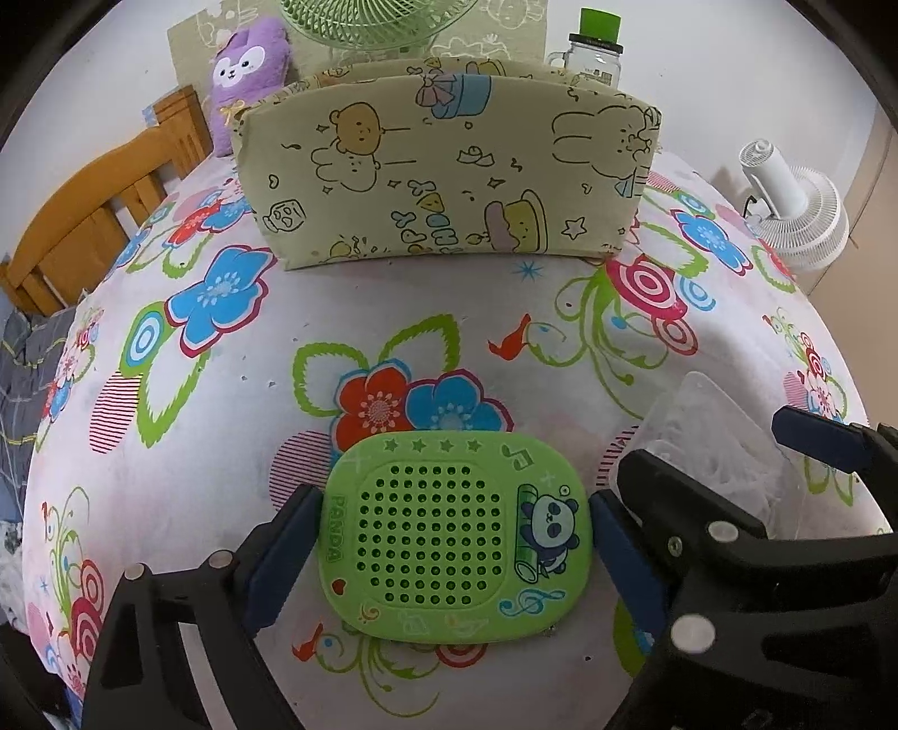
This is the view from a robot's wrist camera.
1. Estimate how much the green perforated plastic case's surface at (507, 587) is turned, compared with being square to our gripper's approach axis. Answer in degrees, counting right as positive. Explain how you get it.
Normal (right, down, forward): [-0.04, -0.55, -0.84]
Fingers: [0.00, -0.19, 0.98]
Result: -4
